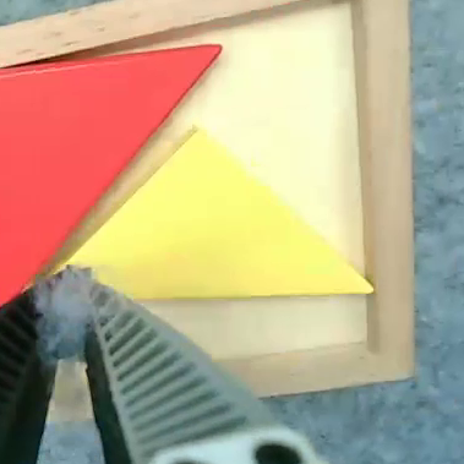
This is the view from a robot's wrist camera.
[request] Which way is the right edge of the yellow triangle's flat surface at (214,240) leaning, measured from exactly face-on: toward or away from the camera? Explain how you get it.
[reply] Normal (right, down, forward): [0.18, 0.37, -0.91]
Result: away from the camera
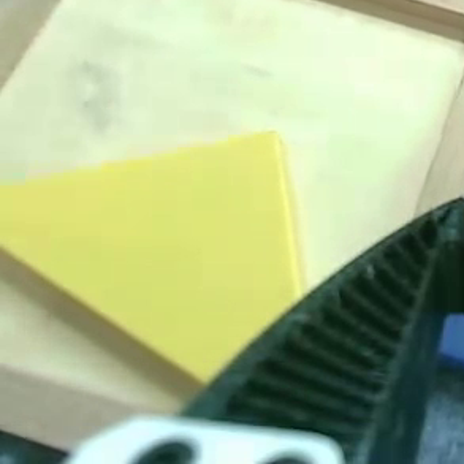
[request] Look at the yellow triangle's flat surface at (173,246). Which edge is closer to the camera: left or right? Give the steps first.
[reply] Normal (right, down, forward): [-0.23, -0.29, -0.93]
Result: the right edge
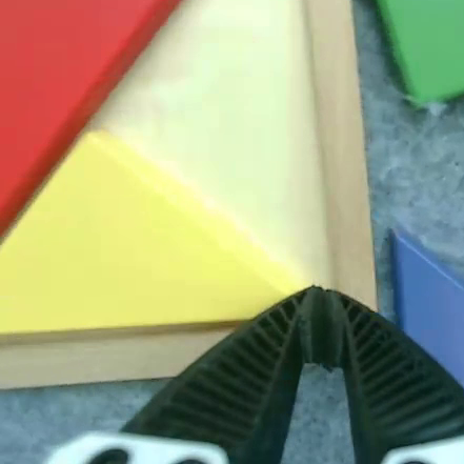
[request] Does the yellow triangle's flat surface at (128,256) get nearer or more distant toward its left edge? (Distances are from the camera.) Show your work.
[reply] Normal (right, down, forward): [-0.21, 0.22, -0.95]
Result: more distant
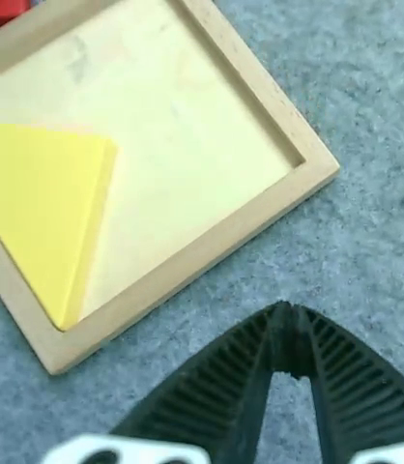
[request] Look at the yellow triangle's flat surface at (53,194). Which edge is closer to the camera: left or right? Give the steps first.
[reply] Normal (right, down, forward): [-0.22, -0.23, -0.95]
Result: the right edge
